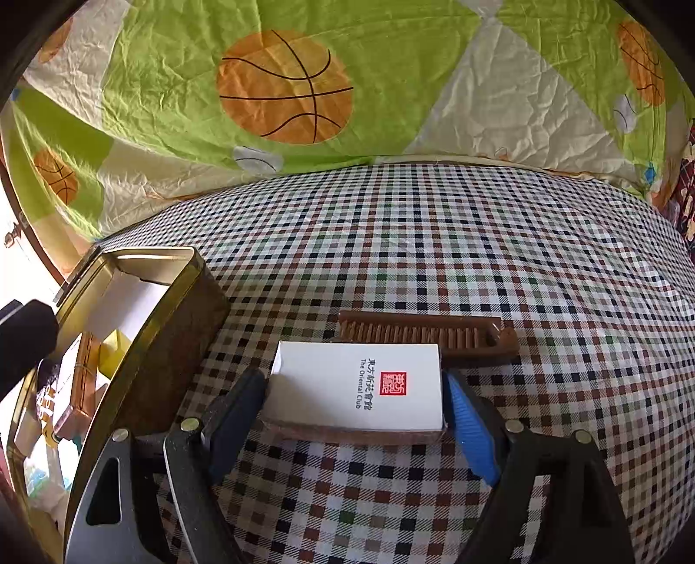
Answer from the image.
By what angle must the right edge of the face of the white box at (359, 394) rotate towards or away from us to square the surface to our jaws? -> Turn it 6 degrees away from us.
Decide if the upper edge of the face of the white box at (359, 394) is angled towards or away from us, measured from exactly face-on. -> Away.
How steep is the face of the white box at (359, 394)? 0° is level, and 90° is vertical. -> 2 degrees.
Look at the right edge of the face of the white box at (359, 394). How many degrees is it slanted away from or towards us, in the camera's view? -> 5 degrees towards.
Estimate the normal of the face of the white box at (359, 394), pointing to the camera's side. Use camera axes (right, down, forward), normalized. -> x=-0.12, y=-0.69, z=-0.71
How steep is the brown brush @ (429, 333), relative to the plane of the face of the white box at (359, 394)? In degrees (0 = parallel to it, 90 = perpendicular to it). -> 3 degrees.
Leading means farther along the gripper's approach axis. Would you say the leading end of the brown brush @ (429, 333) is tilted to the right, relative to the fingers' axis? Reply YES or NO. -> NO
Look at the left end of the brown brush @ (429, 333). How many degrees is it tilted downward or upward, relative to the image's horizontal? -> 7 degrees up.
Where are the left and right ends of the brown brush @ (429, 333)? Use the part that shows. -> (337, 321) and (520, 343)
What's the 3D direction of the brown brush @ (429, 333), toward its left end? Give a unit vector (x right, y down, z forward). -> x=-0.95, y=-0.09, z=0.31
